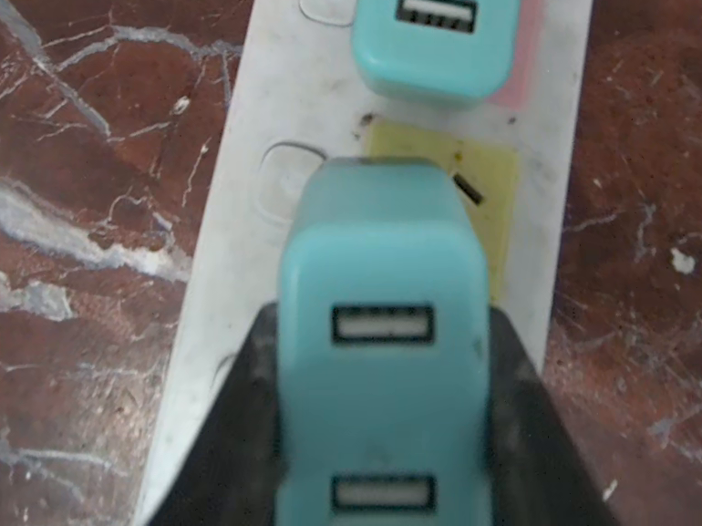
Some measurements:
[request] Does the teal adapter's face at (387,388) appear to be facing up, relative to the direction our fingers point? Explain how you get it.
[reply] Normal (right, down, forward): x=-0.04, y=0.28, z=-0.96
Fingers: x=0.02, y=-0.76, z=0.65
Result: yes
